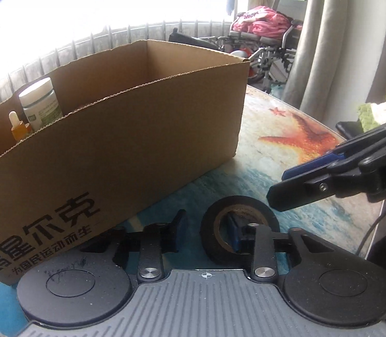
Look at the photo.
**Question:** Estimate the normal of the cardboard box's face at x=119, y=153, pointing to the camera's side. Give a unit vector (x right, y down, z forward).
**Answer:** [0.59, 0.64, -0.50]

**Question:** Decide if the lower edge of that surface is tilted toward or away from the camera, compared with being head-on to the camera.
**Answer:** away from the camera

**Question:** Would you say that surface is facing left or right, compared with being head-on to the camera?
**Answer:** right

